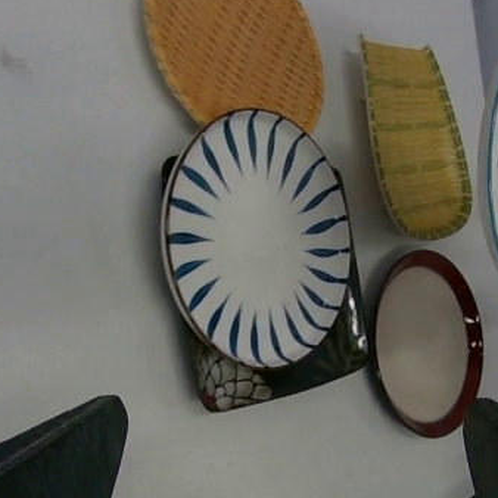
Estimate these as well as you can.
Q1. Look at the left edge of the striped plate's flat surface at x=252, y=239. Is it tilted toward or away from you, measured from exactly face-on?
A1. toward

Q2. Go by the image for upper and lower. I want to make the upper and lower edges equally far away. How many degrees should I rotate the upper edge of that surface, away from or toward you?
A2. turn it toward me by 6 degrees

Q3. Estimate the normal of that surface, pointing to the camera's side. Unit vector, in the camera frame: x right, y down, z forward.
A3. x=0.69, y=-0.06, z=-0.72

